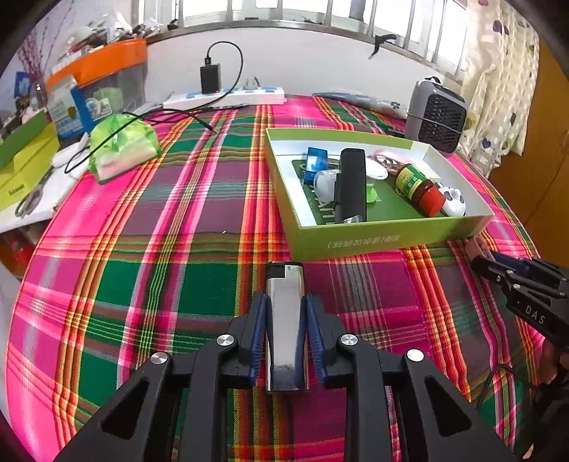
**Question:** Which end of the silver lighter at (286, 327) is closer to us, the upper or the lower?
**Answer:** lower

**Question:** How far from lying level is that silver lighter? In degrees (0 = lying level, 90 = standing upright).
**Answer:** 6°

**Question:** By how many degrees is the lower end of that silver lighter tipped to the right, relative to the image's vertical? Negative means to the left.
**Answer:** 1

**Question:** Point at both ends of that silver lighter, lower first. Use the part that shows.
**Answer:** (286, 392) and (285, 262)

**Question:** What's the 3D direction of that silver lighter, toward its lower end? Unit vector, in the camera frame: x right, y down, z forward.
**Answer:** [0.01, 0.81, -0.58]

